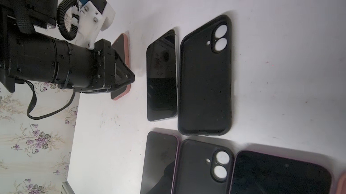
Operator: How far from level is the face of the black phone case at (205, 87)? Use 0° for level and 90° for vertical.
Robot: 0 degrees
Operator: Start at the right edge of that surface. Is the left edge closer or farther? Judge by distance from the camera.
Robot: farther
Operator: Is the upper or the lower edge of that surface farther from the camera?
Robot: upper
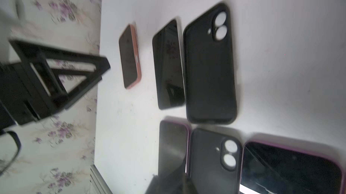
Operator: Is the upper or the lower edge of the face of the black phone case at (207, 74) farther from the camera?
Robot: upper
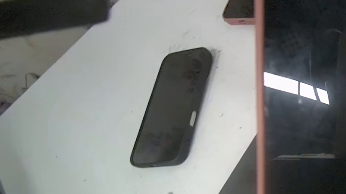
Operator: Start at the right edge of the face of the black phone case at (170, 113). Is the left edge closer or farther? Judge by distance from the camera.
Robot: farther
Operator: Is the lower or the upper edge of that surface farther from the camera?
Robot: upper
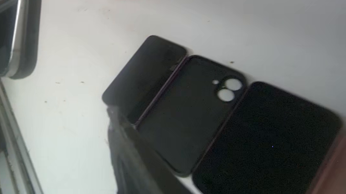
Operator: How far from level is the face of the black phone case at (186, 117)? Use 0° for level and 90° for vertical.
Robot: 1 degree
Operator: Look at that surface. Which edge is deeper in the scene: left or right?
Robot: left
